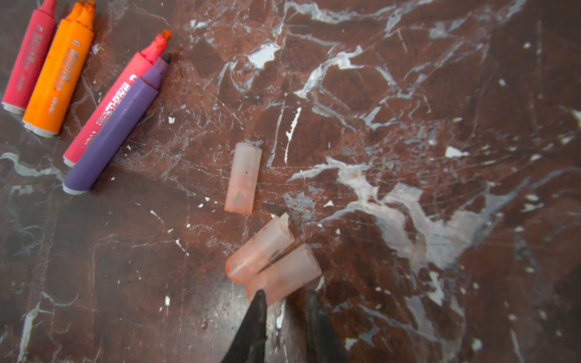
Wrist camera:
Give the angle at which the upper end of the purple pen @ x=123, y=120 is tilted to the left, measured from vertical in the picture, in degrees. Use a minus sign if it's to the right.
-35

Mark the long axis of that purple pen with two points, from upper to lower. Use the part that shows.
x=169, y=54 and x=71, y=194

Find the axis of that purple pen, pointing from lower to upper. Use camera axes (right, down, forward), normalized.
[0.64, -0.76, -0.04]

